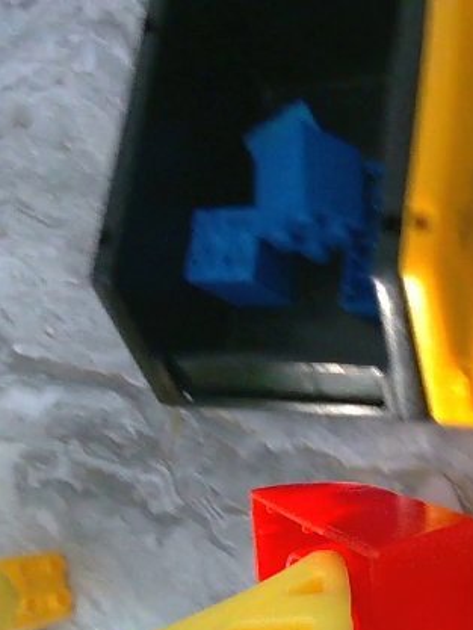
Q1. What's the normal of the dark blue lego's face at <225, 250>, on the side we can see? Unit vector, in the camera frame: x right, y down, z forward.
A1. x=-0.50, y=-0.21, z=-0.84

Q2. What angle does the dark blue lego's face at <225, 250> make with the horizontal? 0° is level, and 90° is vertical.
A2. 4 deg

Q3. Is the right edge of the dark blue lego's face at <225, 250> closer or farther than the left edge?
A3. closer

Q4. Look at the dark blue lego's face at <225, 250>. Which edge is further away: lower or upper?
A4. upper

